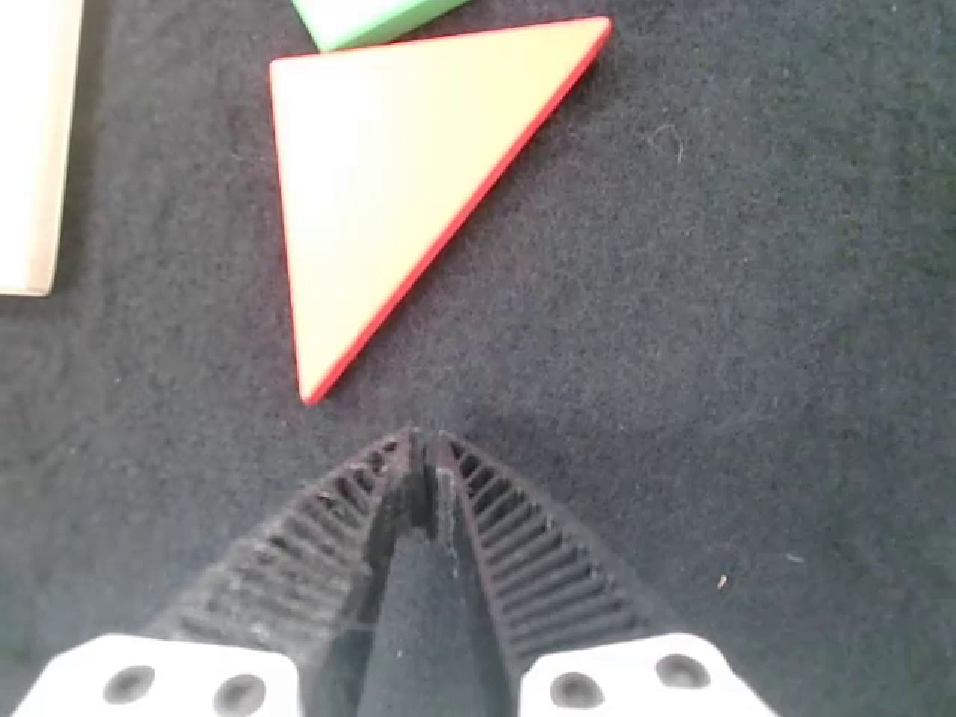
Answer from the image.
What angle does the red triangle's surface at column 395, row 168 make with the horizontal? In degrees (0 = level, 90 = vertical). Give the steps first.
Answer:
Normal (right, down, forward): [-0.02, -0.02, -1.00]
Up: [-0.01, -0.02, -1.00]
Result: 0°
